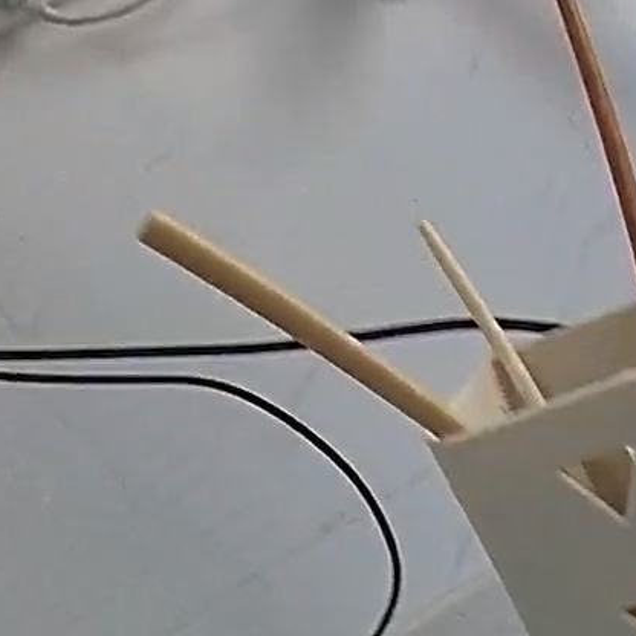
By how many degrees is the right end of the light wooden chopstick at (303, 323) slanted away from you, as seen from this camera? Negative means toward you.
21

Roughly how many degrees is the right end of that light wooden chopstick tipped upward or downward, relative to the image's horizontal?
34° downward

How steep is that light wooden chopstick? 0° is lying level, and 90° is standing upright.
62°

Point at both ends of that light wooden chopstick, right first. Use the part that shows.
(457, 434) and (144, 222)

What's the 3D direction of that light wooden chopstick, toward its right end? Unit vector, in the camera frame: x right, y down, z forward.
[0.75, 0.56, 0.35]

